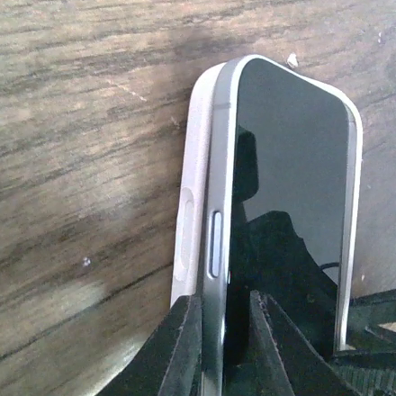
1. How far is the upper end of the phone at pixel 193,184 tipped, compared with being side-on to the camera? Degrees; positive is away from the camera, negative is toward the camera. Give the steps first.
Ends: upper 204,61; lower 181,307
Axis, lower to upper (right, down, forward): x=0.09, y=-0.99, z=-0.04
Result: -1
